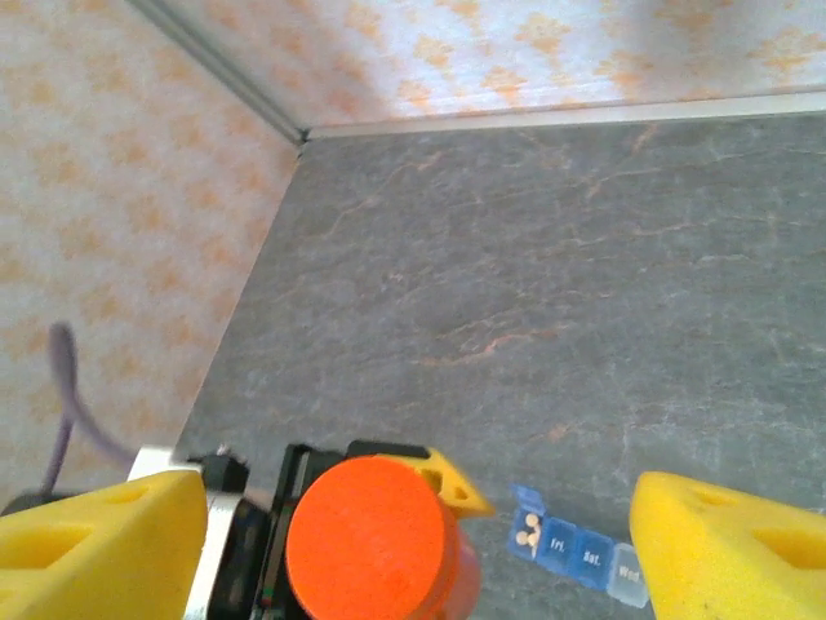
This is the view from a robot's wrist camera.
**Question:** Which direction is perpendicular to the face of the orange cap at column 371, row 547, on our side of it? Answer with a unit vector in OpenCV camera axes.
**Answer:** x=-0.14, y=-0.58, z=-0.80

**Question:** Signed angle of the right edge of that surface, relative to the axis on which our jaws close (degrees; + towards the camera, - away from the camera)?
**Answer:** 8

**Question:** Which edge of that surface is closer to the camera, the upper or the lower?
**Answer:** lower

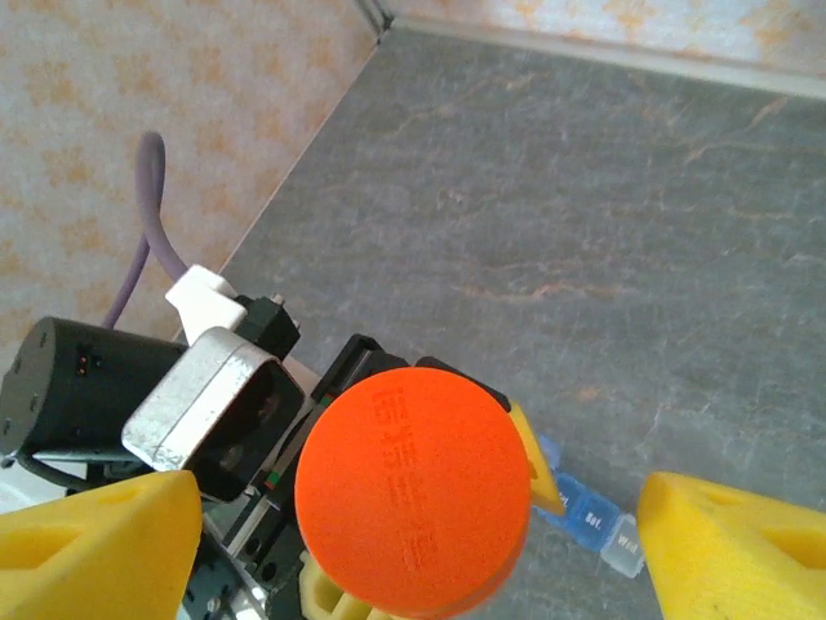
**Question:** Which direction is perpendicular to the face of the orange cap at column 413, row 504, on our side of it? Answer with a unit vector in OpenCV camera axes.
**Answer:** x=-0.09, y=-0.43, z=-0.90

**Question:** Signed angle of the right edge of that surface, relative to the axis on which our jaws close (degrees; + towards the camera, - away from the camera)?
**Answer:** 4

